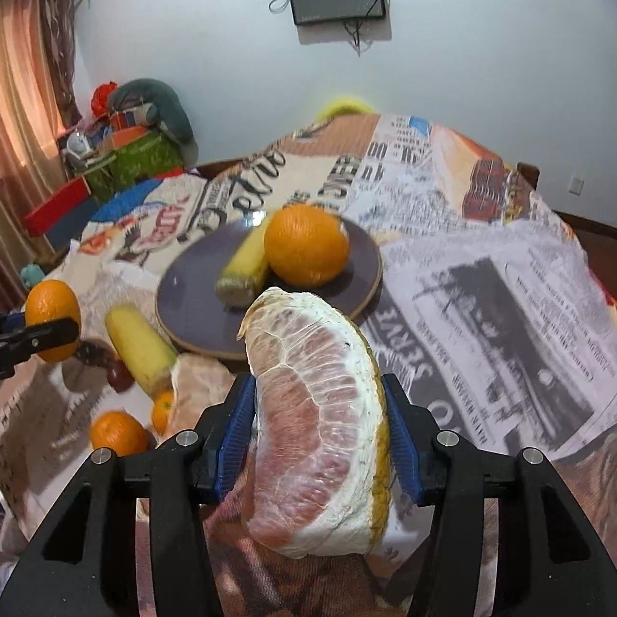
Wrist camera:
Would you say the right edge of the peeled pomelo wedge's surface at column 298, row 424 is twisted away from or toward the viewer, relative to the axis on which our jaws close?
Toward.
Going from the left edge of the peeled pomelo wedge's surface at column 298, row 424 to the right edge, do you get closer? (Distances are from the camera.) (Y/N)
Y
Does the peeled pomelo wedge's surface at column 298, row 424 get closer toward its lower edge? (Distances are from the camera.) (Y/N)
Y
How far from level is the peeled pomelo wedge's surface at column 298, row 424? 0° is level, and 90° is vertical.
13°.
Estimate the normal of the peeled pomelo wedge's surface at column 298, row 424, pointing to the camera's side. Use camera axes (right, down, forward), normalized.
x=-0.31, y=-0.60, z=-0.74
